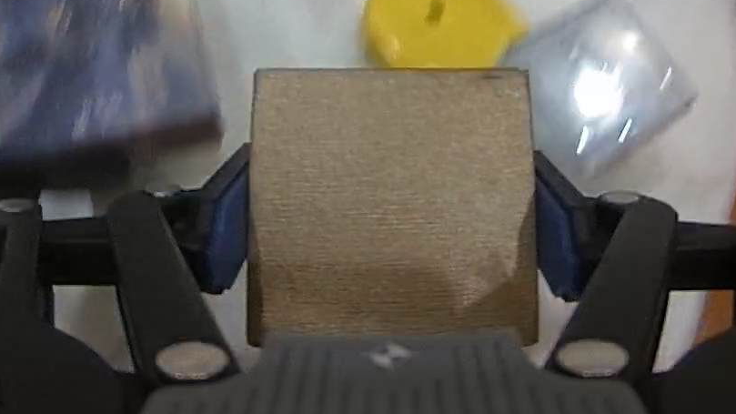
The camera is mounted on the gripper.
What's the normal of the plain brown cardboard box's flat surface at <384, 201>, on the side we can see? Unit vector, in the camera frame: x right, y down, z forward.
[-0.04, -0.06, -1.00]
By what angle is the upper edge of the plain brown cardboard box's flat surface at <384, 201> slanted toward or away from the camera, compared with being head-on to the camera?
Away by 4 deg
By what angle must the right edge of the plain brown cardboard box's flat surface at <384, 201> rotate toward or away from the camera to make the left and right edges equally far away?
Turn it away from the camera by 1 deg
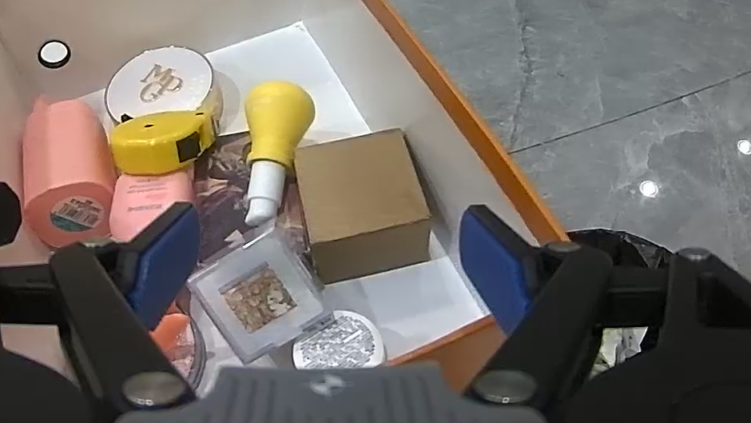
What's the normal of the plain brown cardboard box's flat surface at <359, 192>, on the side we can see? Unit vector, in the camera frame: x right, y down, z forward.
[-0.02, -0.48, -0.88]
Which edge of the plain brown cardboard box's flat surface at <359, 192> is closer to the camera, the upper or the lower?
Lower
